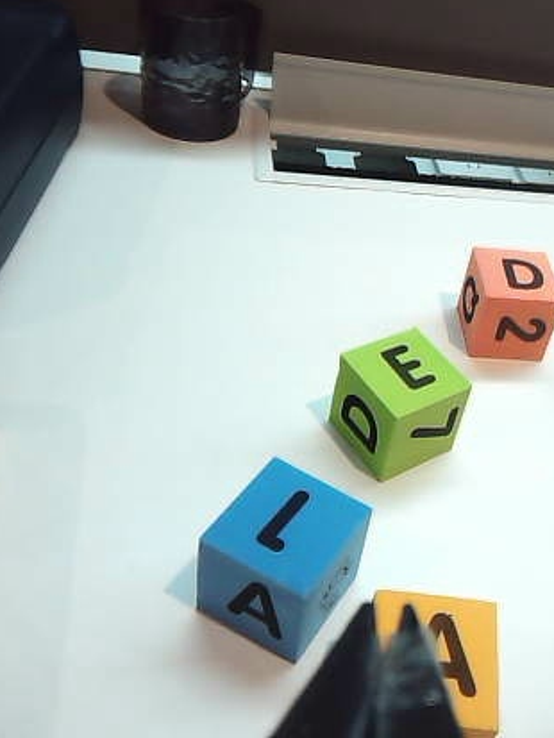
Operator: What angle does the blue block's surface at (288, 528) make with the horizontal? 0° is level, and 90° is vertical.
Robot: 0°
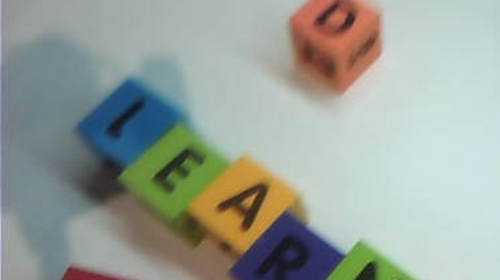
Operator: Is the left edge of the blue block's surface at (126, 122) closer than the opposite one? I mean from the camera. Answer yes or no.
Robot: no
